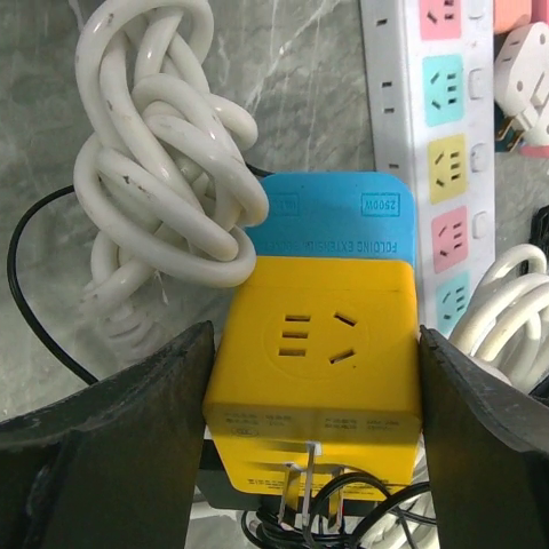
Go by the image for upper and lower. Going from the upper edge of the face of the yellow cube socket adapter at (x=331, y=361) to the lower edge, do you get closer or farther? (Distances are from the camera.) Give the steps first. Normal (right, down, forward): x=-0.09, y=-0.68, z=-0.72
Result: Closer.
